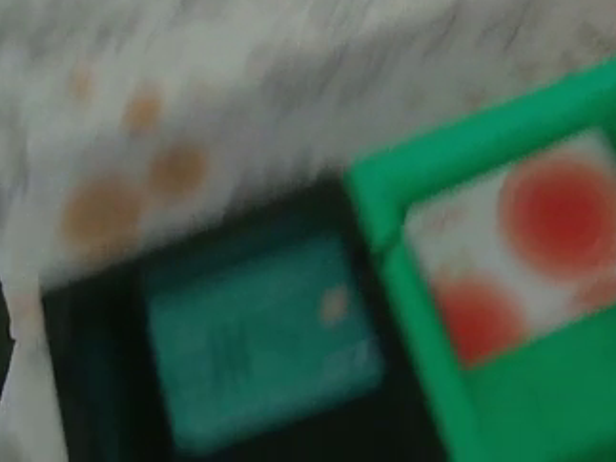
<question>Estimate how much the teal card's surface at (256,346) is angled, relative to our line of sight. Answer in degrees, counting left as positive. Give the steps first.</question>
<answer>Normal (right, down, forward): (-0.15, -0.19, -0.97)
Result: 12</answer>
